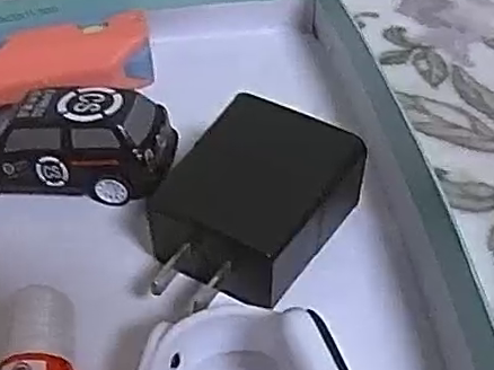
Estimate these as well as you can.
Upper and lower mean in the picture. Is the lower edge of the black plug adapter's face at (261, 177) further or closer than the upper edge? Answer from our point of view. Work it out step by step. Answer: Normal (right, down, forward): x=0.01, y=-0.64, z=-0.77
Result: closer
